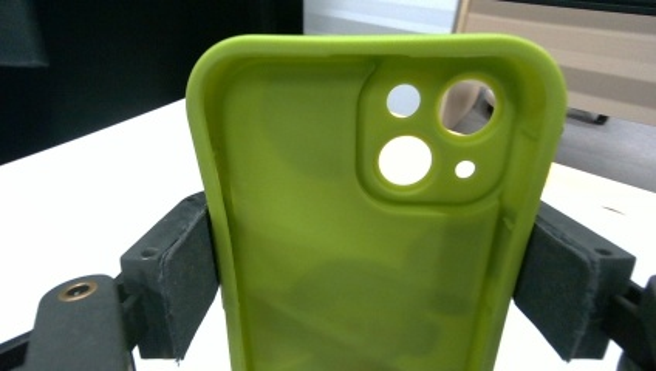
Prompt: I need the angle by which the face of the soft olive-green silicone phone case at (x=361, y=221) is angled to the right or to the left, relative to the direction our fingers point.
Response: to the left by 1°

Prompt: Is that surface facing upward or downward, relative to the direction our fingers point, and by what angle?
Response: downward by 2°

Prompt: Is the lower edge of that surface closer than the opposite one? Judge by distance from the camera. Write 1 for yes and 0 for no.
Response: 0

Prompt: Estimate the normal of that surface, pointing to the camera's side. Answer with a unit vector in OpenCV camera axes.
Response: [-0.02, 0.32, -0.95]

